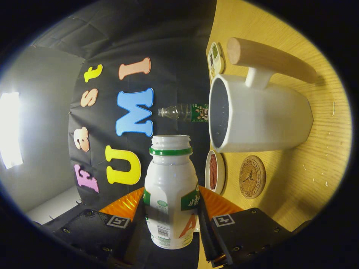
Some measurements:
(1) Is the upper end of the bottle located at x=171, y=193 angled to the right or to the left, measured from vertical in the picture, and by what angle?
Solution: 3 degrees left
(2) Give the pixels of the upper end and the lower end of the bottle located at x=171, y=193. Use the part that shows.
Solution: x=168, y=135 and x=174, y=248
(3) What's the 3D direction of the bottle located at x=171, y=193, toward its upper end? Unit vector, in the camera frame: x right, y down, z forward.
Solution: (-0.04, -0.99, 0.13)
